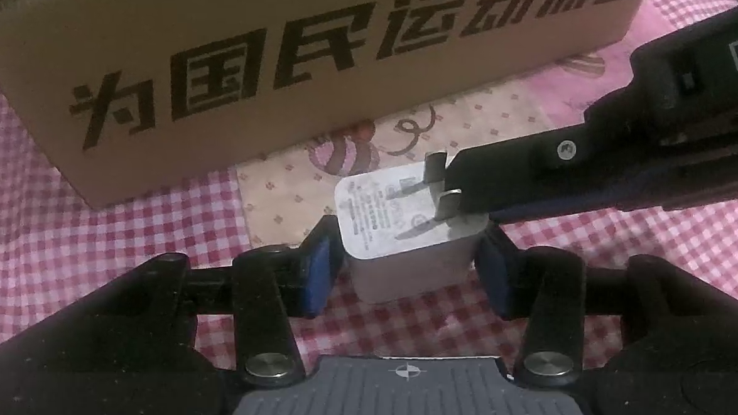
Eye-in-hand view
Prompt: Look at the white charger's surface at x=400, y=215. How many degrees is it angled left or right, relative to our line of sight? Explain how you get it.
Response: Normal (right, down, forward): (-0.12, -0.44, -0.89)
Result: left by 4 degrees

